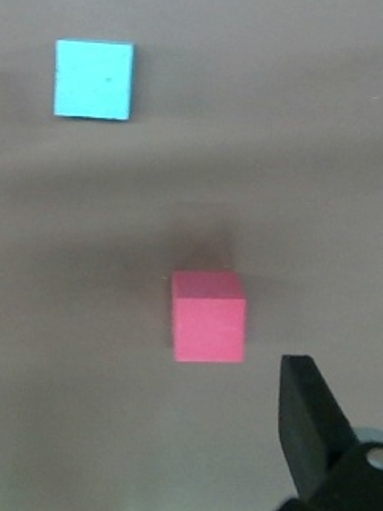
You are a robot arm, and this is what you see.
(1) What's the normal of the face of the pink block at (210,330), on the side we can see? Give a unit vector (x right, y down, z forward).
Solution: x=0.05, y=0.35, z=-0.93
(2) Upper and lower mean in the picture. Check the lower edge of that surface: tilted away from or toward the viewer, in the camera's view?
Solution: Away from the viewer.
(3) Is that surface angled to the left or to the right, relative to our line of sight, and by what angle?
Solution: To the right by 5°.
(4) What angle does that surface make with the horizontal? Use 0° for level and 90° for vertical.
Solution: 2°.
